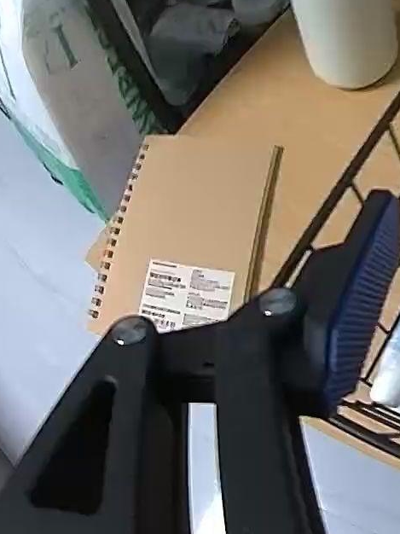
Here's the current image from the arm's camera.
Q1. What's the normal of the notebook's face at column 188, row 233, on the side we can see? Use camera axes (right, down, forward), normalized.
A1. x=-0.40, y=-0.38, z=-0.83

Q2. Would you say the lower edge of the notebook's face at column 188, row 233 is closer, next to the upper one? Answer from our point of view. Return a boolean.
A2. true

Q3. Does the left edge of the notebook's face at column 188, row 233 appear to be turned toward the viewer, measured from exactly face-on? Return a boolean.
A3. false

